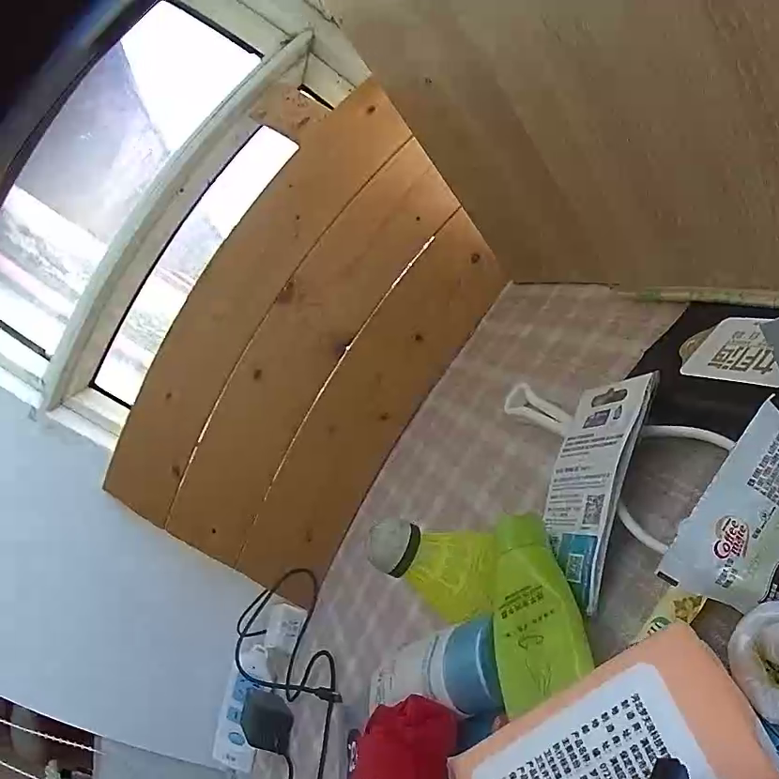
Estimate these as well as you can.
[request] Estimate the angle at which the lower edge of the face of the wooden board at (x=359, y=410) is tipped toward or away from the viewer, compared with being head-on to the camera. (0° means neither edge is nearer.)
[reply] Away by 3 degrees
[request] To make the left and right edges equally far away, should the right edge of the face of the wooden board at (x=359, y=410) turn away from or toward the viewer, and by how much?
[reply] Turn it away from the viewer by 3 degrees
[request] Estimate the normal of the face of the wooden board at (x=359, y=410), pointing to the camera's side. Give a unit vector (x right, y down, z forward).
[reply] (0.00, 0.03, -1.00)
